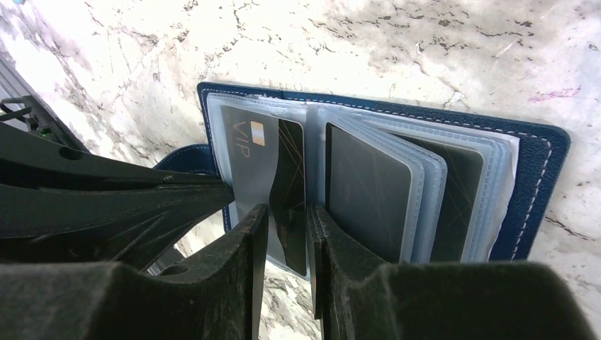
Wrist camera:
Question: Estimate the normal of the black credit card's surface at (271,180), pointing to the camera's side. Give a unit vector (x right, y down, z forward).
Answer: x=-0.61, y=0.32, z=-0.72

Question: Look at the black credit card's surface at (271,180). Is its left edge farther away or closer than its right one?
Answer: farther away

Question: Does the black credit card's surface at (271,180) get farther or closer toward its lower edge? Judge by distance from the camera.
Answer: farther

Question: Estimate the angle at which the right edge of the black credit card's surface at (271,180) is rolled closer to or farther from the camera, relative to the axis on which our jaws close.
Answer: 38 degrees closer to the camera

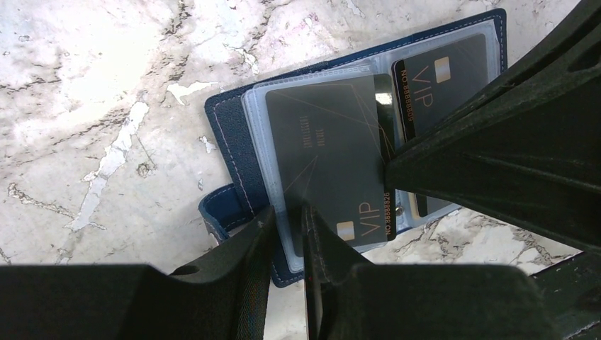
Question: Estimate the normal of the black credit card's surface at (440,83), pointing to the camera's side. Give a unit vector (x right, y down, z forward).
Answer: x=0.27, y=0.20, z=-0.94

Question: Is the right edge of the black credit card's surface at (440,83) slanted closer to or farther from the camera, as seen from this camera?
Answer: farther from the camera

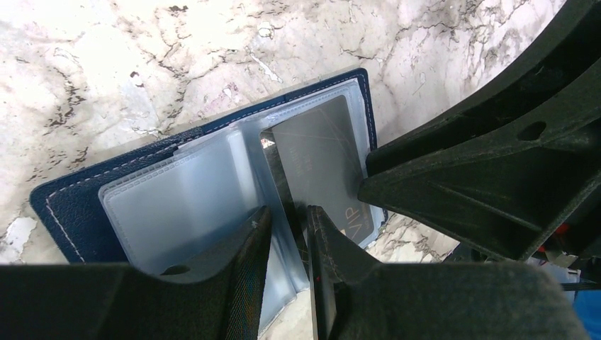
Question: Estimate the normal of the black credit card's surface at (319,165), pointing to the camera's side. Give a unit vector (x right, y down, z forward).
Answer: x=0.59, y=0.11, z=-0.80

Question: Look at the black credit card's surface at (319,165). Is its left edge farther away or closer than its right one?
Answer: closer

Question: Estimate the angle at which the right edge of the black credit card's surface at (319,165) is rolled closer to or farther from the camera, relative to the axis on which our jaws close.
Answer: 36 degrees farther from the camera

